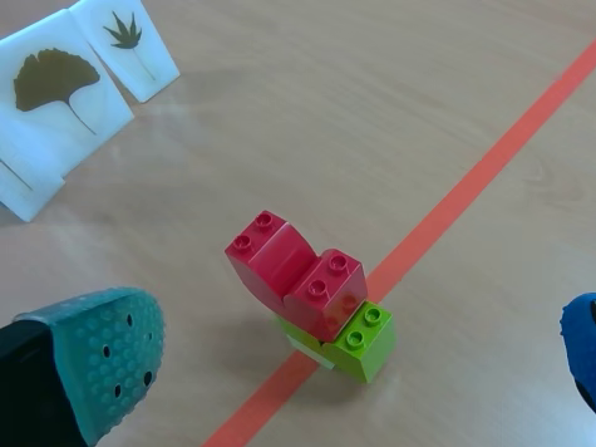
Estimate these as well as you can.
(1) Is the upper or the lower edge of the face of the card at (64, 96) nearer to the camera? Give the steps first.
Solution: Normal (right, down, forward): (0.77, 0.36, -0.53)
Result: The upper edge.
